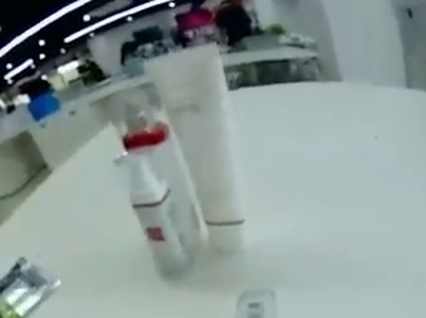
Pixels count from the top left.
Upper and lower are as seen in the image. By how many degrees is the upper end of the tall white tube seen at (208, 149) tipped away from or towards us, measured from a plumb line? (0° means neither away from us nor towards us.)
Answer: 2° away.
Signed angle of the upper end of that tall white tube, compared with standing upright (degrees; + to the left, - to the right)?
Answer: -1
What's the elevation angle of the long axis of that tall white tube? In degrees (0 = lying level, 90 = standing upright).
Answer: 87°.
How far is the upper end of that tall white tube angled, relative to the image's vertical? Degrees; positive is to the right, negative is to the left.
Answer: -14
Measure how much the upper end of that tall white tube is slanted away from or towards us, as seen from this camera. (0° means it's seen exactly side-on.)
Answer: 21° towards.
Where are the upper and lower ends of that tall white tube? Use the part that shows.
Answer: (178, 51) and (229, 251)
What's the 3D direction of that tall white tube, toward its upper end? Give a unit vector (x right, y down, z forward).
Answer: (-0.20, -0.92, -0.35)
